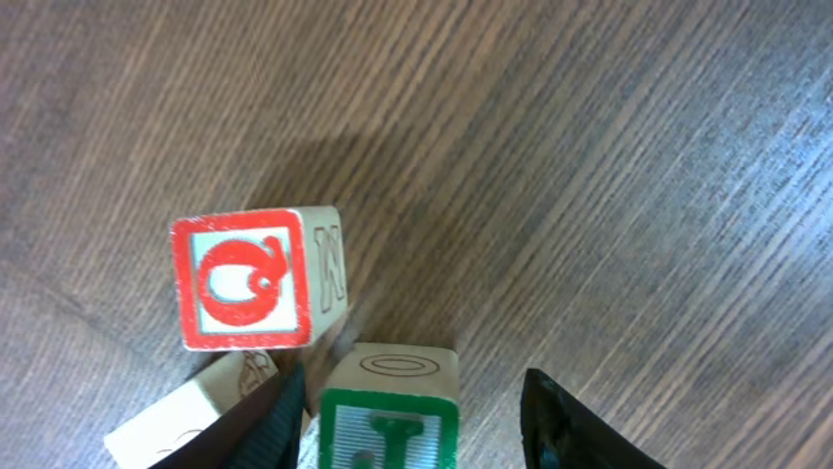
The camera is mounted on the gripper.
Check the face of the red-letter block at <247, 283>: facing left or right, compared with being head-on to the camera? Left.
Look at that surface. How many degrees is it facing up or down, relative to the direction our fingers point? 20 degrees up.
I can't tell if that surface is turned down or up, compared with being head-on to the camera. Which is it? Down.
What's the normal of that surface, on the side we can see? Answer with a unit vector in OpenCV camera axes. (-0.08, 0.08, -0.99)
